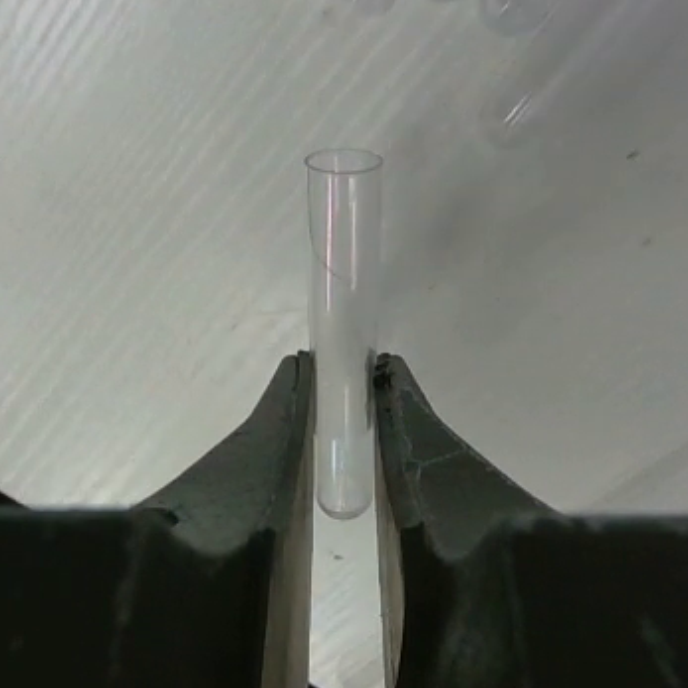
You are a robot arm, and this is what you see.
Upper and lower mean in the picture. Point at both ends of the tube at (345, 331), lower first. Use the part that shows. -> (349, 518) and (341, 149)
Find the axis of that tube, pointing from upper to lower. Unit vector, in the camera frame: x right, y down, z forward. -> [0.02, 0.97, 0.24]
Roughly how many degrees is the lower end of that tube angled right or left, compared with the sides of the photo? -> 1° right
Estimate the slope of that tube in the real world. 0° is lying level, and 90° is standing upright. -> 15°
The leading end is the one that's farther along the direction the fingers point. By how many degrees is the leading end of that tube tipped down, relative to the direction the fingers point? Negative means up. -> -48
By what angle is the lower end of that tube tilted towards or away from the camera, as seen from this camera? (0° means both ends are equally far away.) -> 14° away from the camera
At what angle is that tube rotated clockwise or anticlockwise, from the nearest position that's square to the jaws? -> 1° anticlockwise
